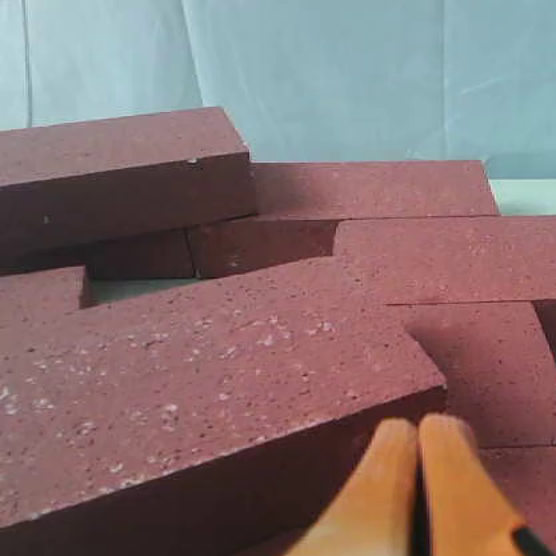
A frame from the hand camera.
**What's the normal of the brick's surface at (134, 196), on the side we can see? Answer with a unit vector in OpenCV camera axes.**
x=0.23, y=0.47, z=-0.85

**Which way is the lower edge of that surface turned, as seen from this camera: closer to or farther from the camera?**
farther from the camera

